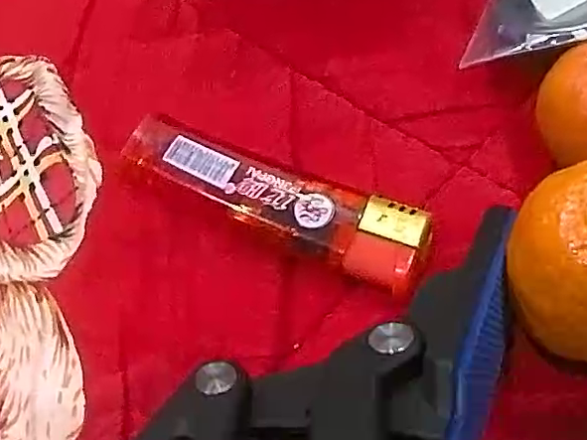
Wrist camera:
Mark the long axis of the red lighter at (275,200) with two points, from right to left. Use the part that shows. (426,259) and (130,130)
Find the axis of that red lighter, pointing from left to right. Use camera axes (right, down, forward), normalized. x=0.85, y=0.33, z=-0.40
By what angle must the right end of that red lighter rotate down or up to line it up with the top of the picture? Turn it 23 degrees up.
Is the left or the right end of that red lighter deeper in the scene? The left end.
